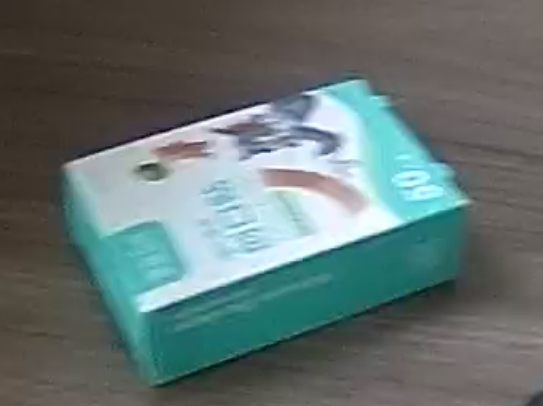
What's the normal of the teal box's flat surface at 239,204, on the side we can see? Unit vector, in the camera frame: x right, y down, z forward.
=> [-0.02, -0.75, -0.66]
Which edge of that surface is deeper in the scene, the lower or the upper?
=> Upper.
